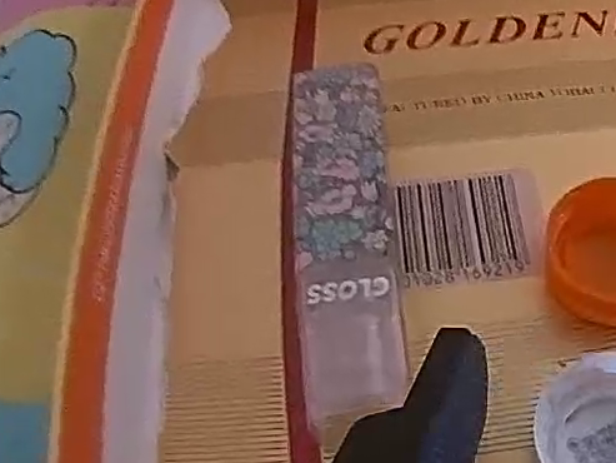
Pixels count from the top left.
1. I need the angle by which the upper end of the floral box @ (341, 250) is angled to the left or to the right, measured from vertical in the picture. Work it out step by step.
Ends: upper (333, 64); lower (361, 435)
Result: 4° to the left
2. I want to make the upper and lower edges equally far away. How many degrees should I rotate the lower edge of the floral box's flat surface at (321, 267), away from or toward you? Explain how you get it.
Normal (right, down, forward): (-0.18, -0.52, -0.84)
Result: turn it 29° away from me
